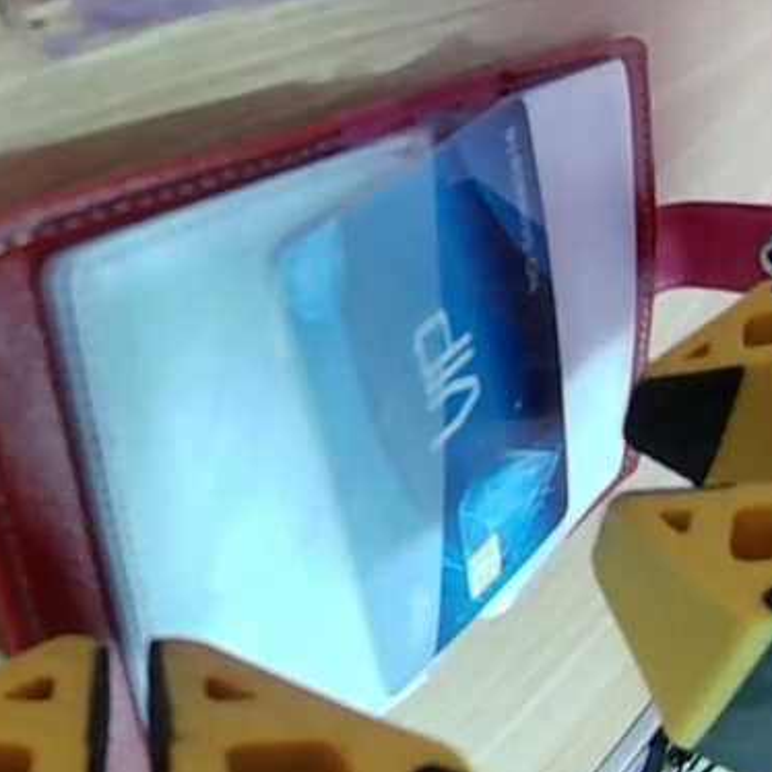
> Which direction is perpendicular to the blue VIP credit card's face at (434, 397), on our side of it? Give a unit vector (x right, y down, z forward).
x=0.74, y=0.22, z=-0.64
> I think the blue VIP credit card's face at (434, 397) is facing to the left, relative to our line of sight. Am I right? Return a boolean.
False
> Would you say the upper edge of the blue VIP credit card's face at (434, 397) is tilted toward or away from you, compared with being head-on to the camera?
Toward me
